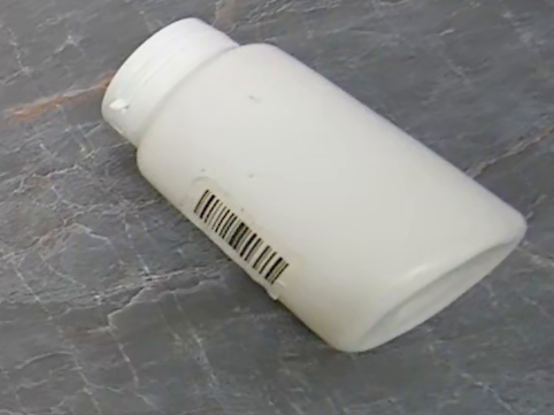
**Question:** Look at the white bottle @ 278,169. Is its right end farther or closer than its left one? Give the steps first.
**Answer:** Ends: right 451,304; left 130,54
Axis, left to right (right, down, forward): x=0.67, y=0.67, z=-0.33
Result: Closer

